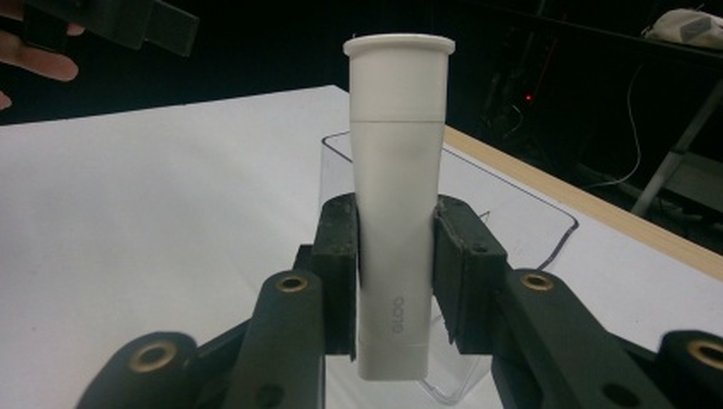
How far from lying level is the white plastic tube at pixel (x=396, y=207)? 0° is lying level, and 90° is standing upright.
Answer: 77°
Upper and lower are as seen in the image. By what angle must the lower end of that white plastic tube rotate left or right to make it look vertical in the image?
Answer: turn it 1° right
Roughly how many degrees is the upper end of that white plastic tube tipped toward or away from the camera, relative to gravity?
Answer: 8° away
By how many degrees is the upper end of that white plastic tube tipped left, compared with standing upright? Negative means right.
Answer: 10
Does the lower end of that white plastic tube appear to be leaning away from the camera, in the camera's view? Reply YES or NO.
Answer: YES
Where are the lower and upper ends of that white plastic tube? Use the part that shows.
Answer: (x=395, y=380) and (x=398, y=34)
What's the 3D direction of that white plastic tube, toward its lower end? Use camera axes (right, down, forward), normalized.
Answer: (0.03, 0.91, 0.41)
